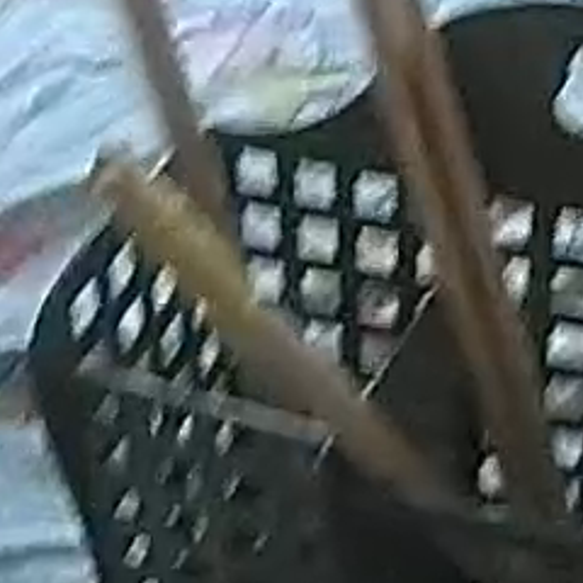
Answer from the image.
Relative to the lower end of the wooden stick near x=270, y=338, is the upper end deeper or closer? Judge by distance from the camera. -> Closer
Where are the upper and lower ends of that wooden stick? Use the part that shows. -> x=101, y=161 and x=441, y=512
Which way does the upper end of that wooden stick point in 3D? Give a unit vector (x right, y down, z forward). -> [-0.49, -0.54, -0.68]
